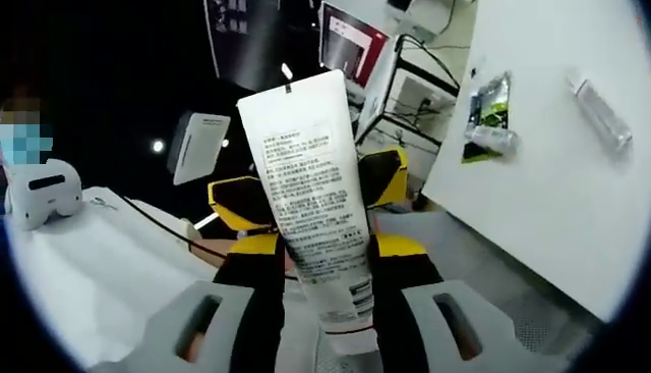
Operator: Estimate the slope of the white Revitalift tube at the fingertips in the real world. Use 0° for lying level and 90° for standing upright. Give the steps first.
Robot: Ends: upper (290,78); lower (356,355)
Axis, lower to upper (right, down, forward): x=-0.20, y=-0.94, z=-0.29
Up: x=-0.91, y=-0.41, z=-0.05
Result: 35 degrees
